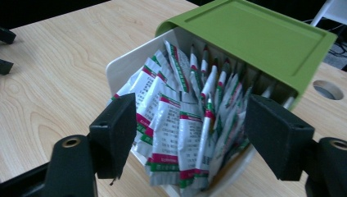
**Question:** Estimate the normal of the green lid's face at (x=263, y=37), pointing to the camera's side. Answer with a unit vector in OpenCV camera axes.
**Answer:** [0.08, -0.66, -0.75]

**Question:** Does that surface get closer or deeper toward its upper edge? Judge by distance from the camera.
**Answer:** Deeper

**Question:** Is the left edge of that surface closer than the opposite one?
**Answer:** Yes

